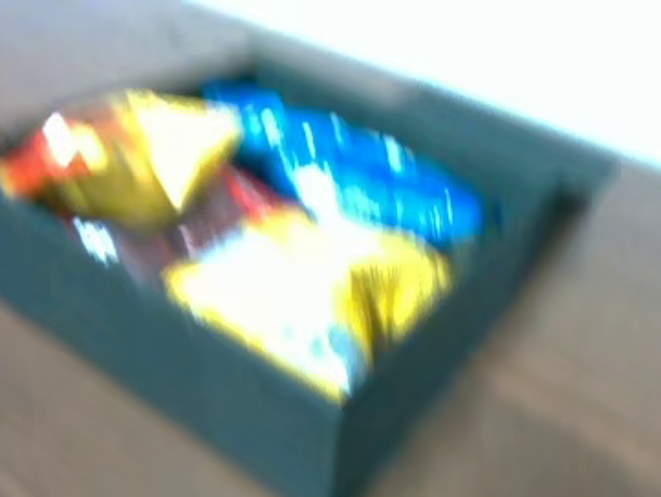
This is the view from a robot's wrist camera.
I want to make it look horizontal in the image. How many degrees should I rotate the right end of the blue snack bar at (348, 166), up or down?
Turn it 25 deg up

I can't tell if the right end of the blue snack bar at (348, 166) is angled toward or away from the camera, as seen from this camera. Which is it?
Toward the camera

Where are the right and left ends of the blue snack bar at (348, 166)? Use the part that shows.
(482, 230) and (201, 97)

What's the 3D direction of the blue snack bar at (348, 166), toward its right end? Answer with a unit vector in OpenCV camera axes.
[0.85, 0.42, -0.31]

